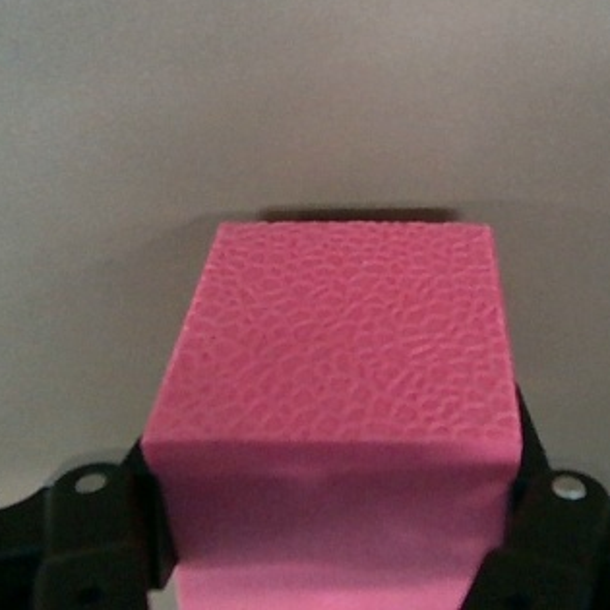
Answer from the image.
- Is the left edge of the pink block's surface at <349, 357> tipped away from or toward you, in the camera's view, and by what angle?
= away by 1°
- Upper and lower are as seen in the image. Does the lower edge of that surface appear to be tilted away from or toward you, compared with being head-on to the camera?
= toward
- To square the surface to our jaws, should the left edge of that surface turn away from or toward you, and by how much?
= turn it away from me by 2°
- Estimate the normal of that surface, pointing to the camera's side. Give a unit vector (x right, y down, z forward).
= (-0.05, -0.71, -0.70)
